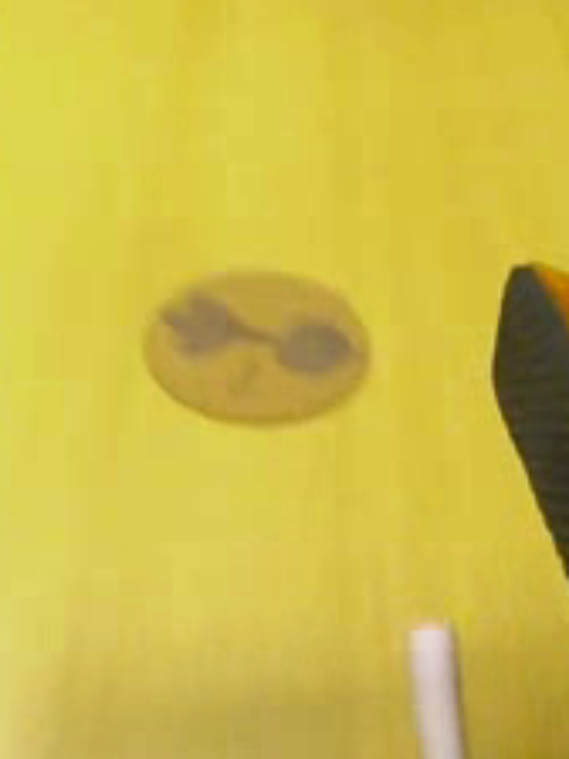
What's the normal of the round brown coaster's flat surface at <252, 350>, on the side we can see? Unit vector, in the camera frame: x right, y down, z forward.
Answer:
x=0.09, y=-0.58, z=-0.81
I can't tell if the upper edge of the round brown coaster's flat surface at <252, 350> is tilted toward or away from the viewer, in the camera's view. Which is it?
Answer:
Away
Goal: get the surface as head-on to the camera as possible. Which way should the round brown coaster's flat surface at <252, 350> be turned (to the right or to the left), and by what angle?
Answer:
Turn it left by 5 degrees
